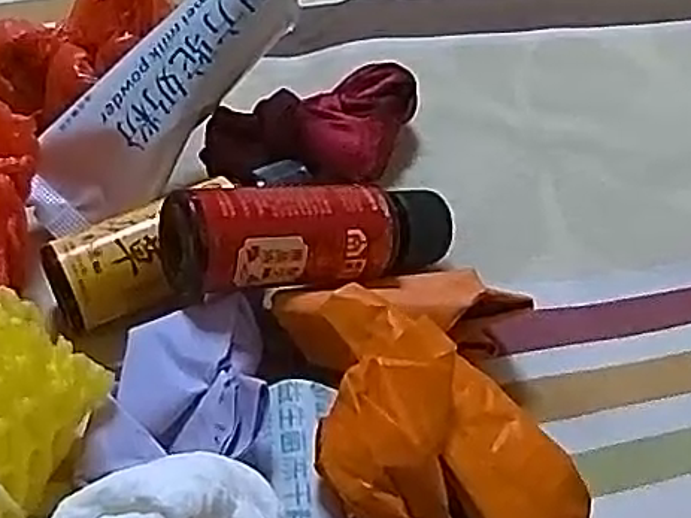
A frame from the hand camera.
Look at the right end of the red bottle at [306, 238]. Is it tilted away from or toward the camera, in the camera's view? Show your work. Ends: right [452, 225]; left [159, 248]
Axis, left to right (right, down, forward): x=0.83, y=-0.08, z=0.54
Result: Away
